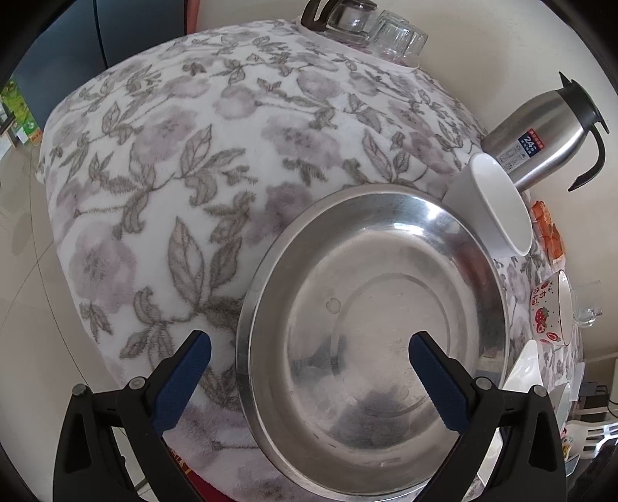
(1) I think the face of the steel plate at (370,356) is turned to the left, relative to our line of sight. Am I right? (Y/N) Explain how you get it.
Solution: Normal (right, down, forward): x=0.25, y=-0.32, z=-0.91
Result: N
